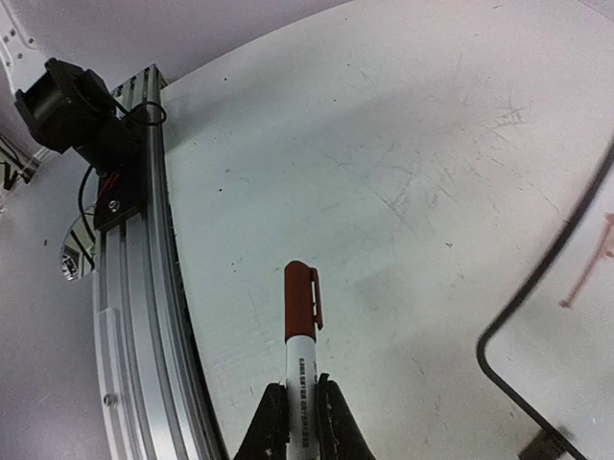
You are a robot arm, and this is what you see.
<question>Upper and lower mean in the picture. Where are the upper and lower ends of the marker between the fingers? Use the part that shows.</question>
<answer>(x=300, y=261) and (x=302, y=459)</answer>
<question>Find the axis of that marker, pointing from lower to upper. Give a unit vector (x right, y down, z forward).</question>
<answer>(-0.02, -0.52, 0.85)</answer>
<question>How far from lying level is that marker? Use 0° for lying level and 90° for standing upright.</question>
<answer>28°</answer>
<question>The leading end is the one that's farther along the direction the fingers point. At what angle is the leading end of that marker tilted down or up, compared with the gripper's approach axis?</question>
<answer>5° up</answer>
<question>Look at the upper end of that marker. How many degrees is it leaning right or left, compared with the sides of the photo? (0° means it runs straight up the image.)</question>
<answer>1° left</answer>
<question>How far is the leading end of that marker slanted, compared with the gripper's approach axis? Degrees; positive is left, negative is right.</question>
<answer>0</answer>
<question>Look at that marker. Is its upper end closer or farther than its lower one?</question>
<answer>Farther</answer>
